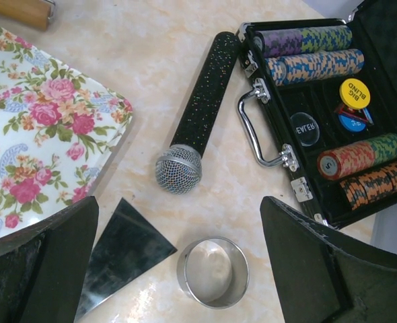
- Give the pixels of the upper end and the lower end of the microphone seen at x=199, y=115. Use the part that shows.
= x=231, y=32 and x=170, y=192
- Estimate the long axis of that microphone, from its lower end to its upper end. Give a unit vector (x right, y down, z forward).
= (0.29, -0.83, 0.48)
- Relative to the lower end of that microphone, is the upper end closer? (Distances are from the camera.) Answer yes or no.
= No
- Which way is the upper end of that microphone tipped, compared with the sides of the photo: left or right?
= Right
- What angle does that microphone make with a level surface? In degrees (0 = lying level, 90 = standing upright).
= 4 deg
